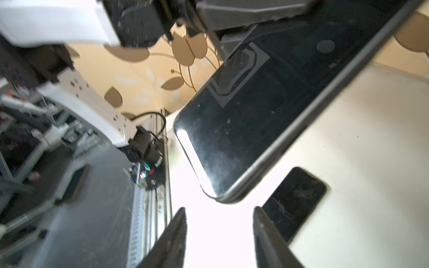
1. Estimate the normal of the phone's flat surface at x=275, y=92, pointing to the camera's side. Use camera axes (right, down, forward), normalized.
[-0.53, -0.38, -0.76]
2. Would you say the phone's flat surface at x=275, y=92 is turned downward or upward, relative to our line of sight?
Up.
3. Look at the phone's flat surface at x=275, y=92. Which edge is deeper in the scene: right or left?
Left.
